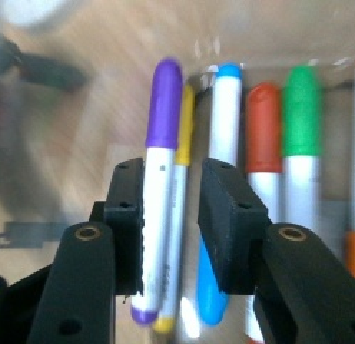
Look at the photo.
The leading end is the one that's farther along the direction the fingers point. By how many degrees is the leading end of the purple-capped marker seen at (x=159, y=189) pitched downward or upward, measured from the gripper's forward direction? upward by 70 degrees
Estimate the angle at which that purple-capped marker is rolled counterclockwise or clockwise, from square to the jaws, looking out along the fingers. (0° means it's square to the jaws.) clockwise by 4 degrees
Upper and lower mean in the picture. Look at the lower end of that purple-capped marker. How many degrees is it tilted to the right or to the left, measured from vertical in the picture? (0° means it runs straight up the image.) to the left by 4 degrees
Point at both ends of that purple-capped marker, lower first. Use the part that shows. (x=150, y=325) and (x=167, y=59)
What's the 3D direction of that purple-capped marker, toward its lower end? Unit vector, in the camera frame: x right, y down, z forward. [-0.06, 1.00, -0.04]
